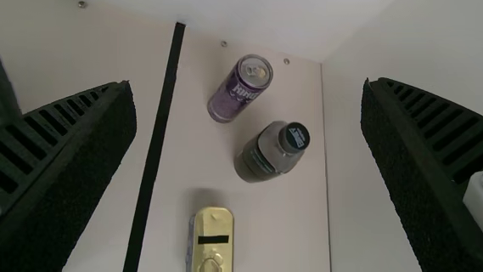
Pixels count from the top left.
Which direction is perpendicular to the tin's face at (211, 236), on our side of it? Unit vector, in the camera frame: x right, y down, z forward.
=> x=0.33, y=-0.26, z=-0.91
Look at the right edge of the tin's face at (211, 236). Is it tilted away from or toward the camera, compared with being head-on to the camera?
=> away from the camera
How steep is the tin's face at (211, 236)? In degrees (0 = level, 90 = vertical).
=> 2°
